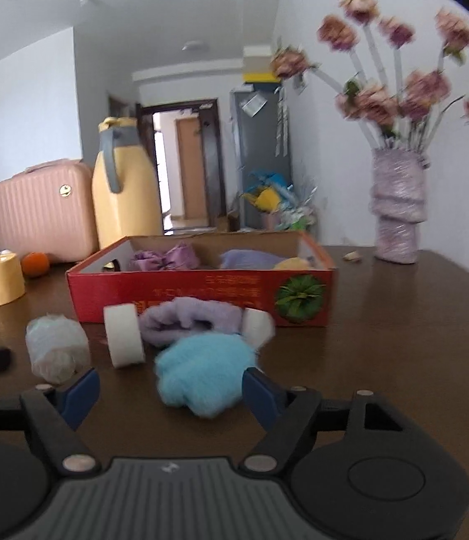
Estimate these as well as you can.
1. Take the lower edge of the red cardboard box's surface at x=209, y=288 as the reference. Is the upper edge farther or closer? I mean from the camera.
closer
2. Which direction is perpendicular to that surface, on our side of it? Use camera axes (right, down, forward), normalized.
[-0.04, 0.34, -0.94]
